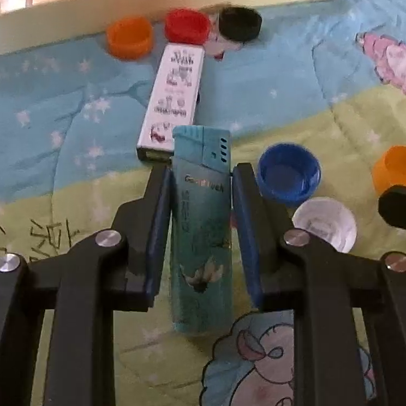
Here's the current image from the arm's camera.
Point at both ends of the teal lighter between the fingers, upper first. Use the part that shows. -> [201, 125] and [197, 334]
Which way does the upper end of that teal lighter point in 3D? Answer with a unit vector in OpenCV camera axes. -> x=0.02, y=-1.00, z=0.08
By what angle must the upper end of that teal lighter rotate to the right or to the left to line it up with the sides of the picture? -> Turn it left by 1 deg.
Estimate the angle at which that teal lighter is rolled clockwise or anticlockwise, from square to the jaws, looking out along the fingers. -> Clockwise by 1 deg.
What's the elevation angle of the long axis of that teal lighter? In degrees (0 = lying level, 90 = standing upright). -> 18 deg.
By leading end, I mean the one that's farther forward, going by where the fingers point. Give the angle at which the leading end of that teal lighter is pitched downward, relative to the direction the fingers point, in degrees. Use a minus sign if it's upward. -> -50
